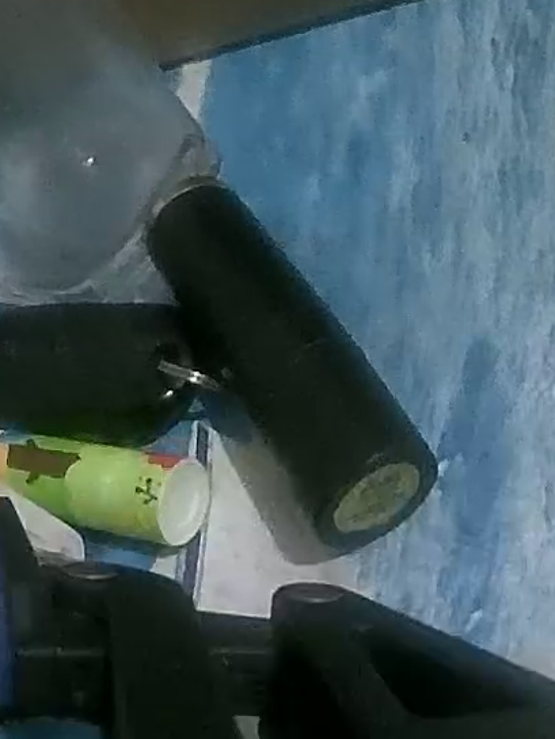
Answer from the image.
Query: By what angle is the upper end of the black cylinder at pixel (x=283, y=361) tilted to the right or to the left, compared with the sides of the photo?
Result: to the left by 32°
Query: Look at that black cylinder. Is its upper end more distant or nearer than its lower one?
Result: more distant
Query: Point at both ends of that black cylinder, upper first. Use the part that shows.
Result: (x=173, y=195) and (x=386, y=531)
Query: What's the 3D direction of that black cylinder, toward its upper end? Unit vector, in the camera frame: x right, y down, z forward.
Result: [-0.43, -0.67, 0.61]
